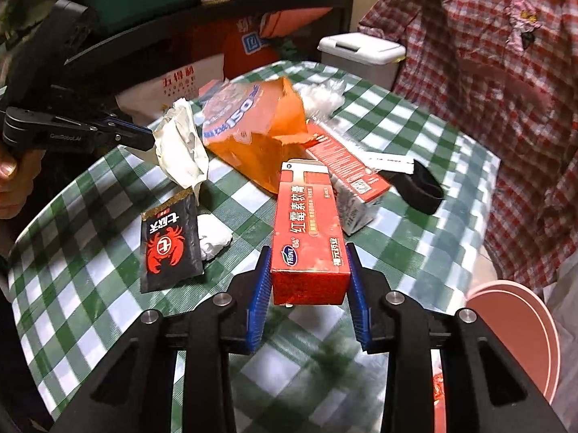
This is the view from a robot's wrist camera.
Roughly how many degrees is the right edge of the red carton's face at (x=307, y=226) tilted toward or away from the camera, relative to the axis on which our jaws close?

away from the camera by 3 deg

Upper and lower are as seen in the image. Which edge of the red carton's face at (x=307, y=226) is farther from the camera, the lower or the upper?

the upper edge

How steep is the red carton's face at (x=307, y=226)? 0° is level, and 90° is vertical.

17 deg

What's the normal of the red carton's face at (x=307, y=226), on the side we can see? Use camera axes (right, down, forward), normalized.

(0.02, -0.79, -0.61)

